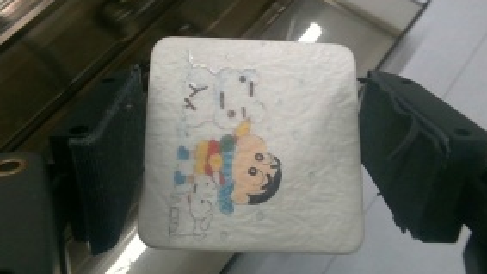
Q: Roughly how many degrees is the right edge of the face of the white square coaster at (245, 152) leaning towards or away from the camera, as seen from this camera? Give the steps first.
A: Normal (right, down, forward): (0.09, -0.19, -0.98)
Result: 5° away from the camera
